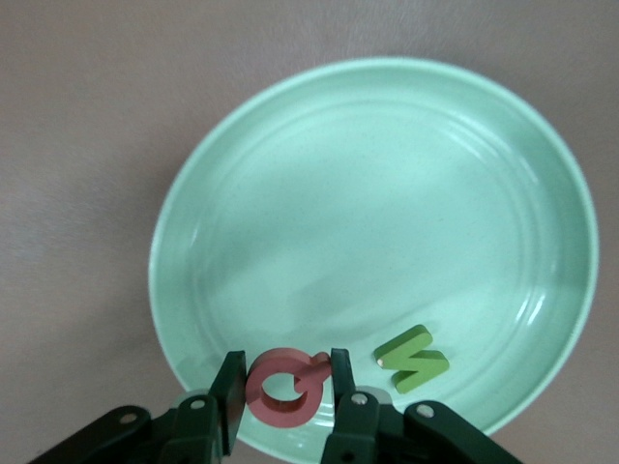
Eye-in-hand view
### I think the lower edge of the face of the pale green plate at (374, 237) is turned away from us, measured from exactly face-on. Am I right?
Yes

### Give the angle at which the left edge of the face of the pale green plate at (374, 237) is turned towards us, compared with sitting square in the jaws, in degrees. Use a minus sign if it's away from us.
0

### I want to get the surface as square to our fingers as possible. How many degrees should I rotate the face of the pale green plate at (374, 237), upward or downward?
Turn it upward by 10 degrees

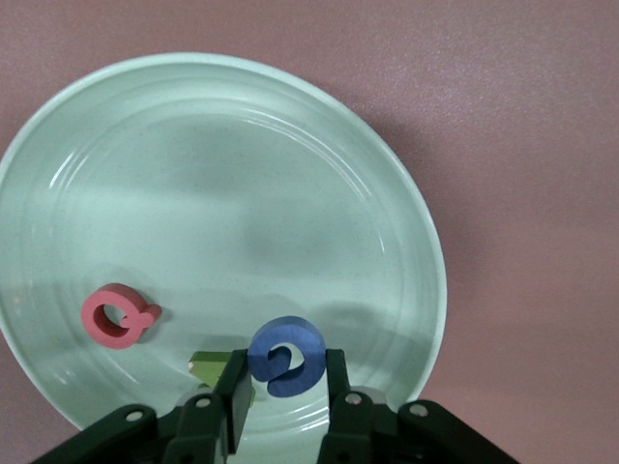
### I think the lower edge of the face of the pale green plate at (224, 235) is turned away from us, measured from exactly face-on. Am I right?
Yes

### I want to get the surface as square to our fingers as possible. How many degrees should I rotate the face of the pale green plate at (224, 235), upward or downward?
Turn it upward by 10 degrees

